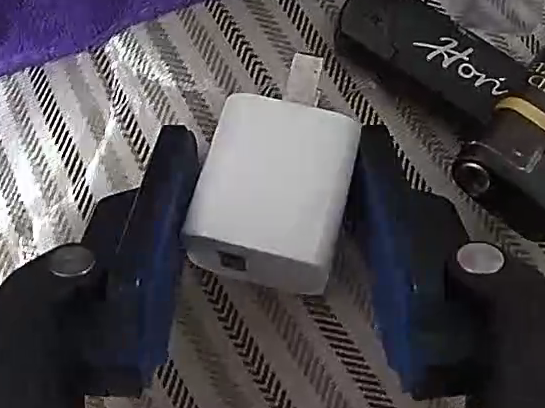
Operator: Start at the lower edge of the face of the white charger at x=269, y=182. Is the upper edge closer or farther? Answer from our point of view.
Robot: Farther.
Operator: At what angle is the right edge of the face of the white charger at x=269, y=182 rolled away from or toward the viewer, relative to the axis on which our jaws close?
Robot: 0°.
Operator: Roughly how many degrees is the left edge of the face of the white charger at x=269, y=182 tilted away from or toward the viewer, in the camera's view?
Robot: Toward by 1°.
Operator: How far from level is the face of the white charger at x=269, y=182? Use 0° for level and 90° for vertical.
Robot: 3°.
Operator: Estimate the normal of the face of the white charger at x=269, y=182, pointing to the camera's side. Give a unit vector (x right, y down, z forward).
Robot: [0.02, -0.24, -0.97]
